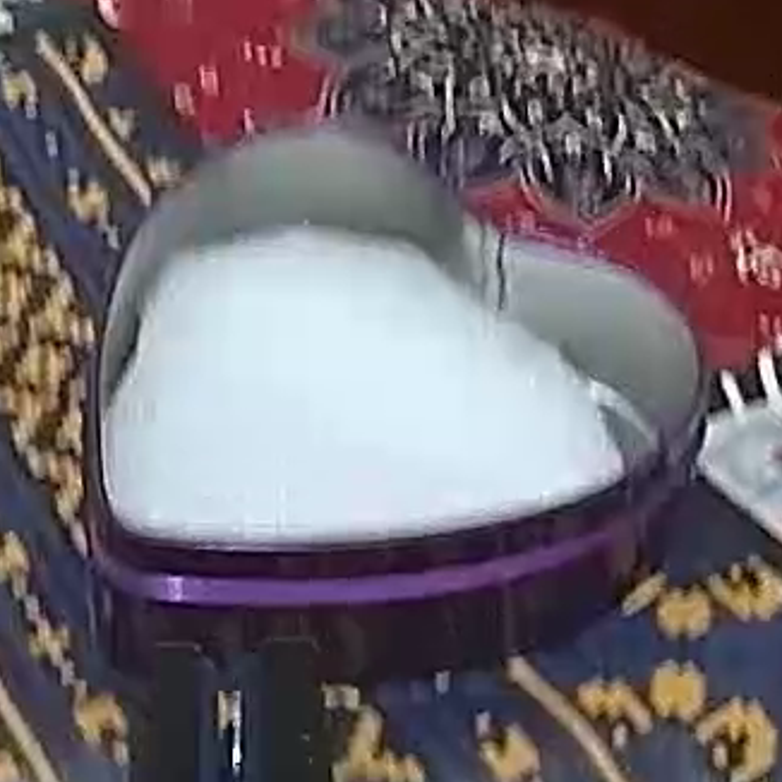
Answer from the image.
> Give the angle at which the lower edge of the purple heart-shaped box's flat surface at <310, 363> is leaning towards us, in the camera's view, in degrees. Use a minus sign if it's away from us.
48
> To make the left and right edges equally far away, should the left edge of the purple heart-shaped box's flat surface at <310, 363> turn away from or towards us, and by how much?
Turn it 6° away from us.
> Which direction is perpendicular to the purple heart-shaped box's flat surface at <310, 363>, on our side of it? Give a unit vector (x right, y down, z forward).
[0.11, -0.73, -0.67]
